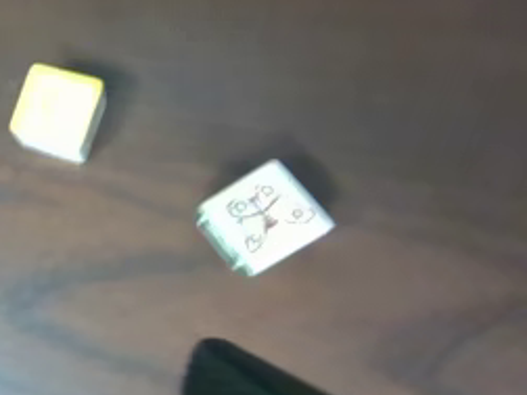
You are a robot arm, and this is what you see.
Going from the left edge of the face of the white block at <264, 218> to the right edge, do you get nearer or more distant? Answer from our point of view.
More distant.
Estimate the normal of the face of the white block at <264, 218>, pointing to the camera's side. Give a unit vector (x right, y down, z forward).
(0.18, -0.09, -0.98)
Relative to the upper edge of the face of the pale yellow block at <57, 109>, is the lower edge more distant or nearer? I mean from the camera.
Nearer.
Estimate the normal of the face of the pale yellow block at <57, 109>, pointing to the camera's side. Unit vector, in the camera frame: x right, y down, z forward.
(0.12, -0.14, -0.98)
